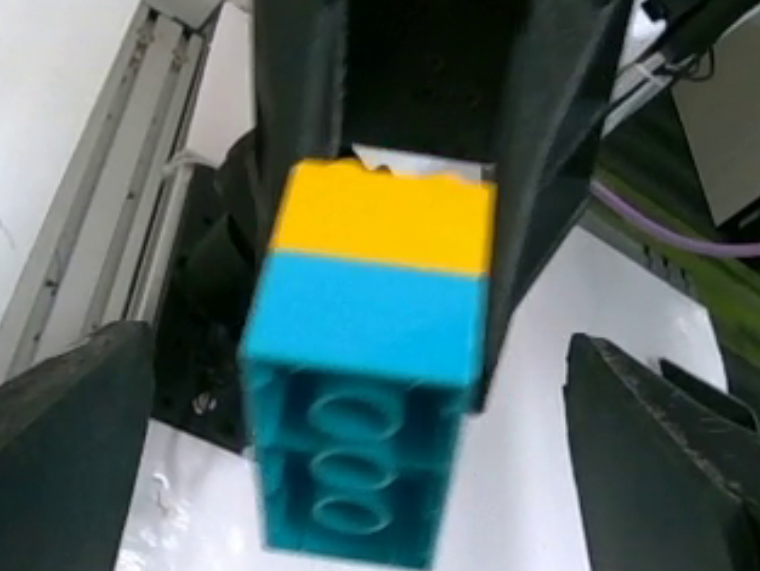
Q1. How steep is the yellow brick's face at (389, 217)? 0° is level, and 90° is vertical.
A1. 35 degrees.

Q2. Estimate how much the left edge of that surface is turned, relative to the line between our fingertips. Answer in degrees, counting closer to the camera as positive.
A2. 4

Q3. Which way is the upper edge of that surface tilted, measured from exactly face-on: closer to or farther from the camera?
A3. Farther from the camera.

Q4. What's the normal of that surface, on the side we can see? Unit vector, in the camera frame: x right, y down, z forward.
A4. [0.05, -0.63, -0.78]

